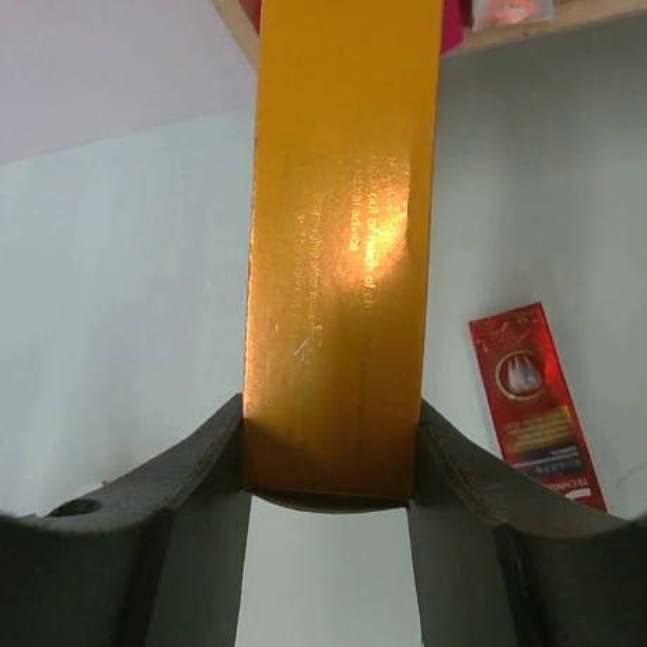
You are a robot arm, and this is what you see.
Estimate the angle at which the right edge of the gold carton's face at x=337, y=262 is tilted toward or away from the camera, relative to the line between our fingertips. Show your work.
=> Normal (right, down, forward): [-0.08, -0.02, -1.00]
Line between the fingertips: [1.00, -0.01, -0.03]
Result: toward the camera by 3°
